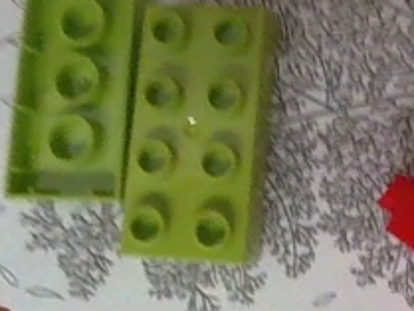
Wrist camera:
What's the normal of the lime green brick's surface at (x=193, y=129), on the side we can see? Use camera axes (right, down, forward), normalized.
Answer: (-0.26, -0.09, -0.96)
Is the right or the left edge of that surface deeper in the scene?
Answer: The left edge.
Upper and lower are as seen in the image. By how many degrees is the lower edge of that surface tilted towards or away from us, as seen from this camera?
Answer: Towards us by 7°.
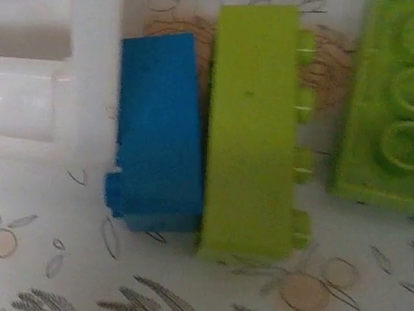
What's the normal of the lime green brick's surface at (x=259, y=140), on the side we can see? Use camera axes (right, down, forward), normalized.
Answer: (0.08, -0.31, -0.95)
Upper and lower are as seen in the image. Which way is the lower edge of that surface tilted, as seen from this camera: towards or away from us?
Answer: Towards us.
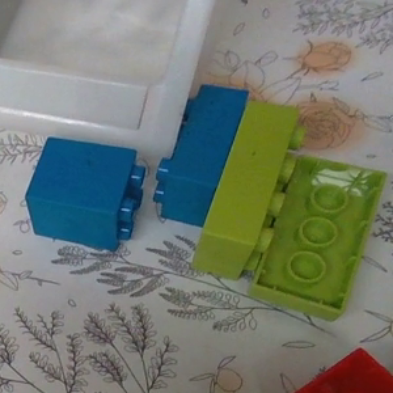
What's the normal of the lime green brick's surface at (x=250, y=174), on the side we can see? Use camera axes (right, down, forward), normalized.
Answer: (0.11, -0.55, -0.83)
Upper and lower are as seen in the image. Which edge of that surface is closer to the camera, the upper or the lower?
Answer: The lower edge.
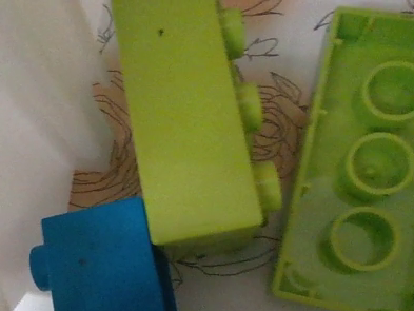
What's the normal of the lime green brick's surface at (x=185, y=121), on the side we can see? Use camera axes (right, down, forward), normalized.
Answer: (-0.02, -0.33, -0.94)
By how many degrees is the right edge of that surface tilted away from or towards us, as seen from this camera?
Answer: Towards us by 4°.
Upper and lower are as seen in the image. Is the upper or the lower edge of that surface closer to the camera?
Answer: The lower edge.
